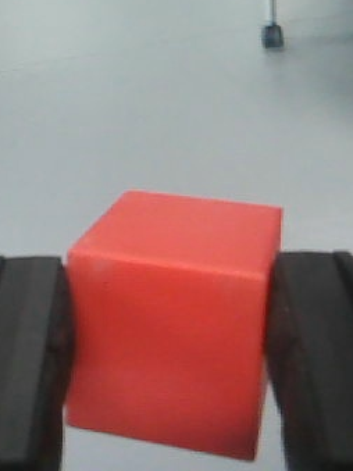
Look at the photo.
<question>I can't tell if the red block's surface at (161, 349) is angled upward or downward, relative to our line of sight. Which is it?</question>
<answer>Down.</answer>
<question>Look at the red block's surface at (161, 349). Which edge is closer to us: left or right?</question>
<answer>Right.</answer>
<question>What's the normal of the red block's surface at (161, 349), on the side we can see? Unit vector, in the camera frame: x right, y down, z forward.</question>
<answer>(-0.13, 0.34, -0.93)</answer>
